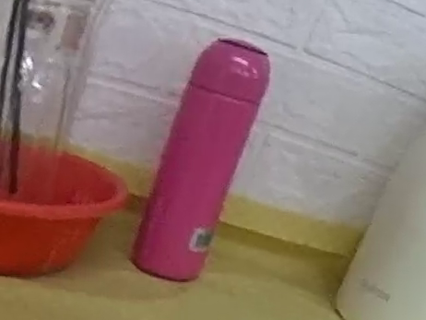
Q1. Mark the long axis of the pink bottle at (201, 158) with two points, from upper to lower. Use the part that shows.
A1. (246, 43) and (162, 277)

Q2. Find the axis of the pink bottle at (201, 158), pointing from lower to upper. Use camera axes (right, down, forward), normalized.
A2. (0.31, -0.94, -0.14)

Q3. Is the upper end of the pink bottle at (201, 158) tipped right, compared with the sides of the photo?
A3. yes

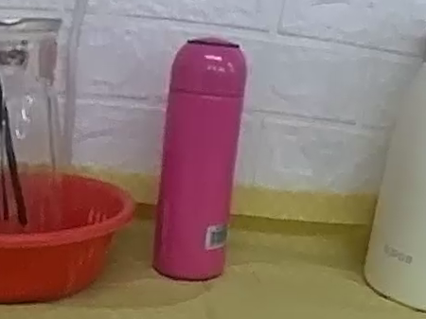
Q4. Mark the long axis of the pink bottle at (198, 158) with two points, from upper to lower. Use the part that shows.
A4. (210, 37) and (189, 280)

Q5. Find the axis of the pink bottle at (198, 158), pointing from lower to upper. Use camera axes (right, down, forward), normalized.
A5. (0.08, -0.98, -0.17)

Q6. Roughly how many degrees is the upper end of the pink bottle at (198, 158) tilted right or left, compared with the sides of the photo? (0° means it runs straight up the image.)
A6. 5 degrees right

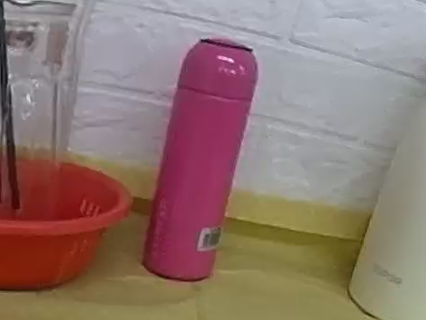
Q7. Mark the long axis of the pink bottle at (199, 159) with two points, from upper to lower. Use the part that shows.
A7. (228, 41) and (173, 279)

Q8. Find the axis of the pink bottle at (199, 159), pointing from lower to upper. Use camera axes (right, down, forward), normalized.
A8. (0.21, -0.96, -0.17)

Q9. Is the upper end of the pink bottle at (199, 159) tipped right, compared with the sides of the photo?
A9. yes

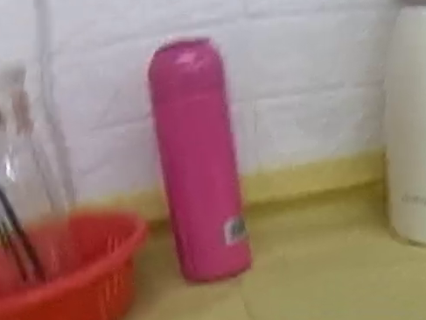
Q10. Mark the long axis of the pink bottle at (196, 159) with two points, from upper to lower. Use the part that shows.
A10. (184, 40) and (213, 279)

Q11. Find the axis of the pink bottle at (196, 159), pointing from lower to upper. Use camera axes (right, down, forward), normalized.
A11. (-0.14, -0.98, -0.15)

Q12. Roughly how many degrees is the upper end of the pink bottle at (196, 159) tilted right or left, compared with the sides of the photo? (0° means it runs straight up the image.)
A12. 7 degrees left

